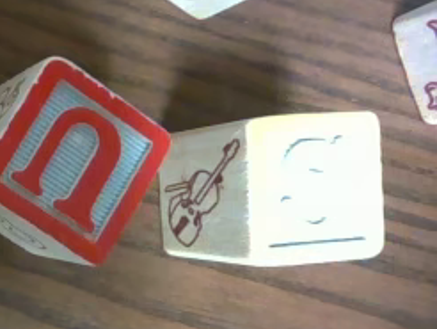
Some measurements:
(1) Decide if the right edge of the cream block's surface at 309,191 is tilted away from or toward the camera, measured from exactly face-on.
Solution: Away from the camera.
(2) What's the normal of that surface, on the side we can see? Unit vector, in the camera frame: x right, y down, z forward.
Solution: [0.60, -0.06, -0.80]
